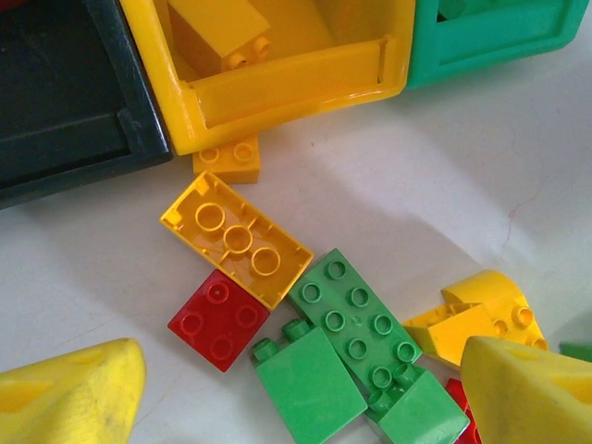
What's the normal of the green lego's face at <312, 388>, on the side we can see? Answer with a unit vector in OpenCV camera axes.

x=0.16, y=-0.24, z=-0.96

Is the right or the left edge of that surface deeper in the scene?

Right

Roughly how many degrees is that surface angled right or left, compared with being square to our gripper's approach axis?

Right by 13 degrees

